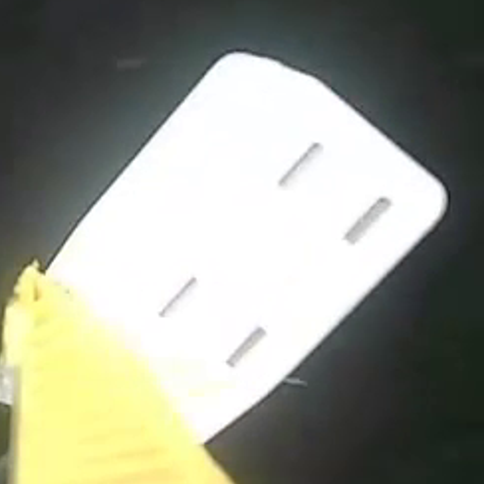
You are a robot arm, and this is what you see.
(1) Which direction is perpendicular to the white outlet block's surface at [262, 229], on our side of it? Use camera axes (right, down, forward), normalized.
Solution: x=0.26, y=0.27, z=-0.93
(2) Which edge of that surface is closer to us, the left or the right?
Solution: The left edge.
